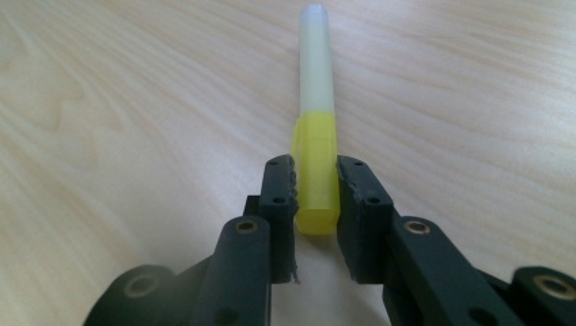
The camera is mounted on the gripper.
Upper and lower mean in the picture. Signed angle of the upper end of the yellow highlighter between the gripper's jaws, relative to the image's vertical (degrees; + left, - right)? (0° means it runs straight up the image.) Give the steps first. Ends: upper (315, 4); lower (317, 234)
Result: 1
